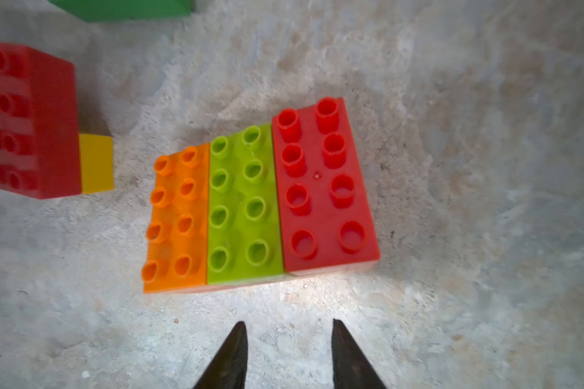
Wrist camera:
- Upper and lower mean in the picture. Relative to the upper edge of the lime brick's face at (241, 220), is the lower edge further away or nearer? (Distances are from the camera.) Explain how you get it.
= Normal (right, down, forward): (-0.26, -0.31, -0.92)
Result: Nearer
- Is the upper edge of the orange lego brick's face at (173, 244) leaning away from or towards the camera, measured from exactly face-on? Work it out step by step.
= Normal (right, down, forward): (-0.29, -0.31, -0.90)
Result: Away from the camera
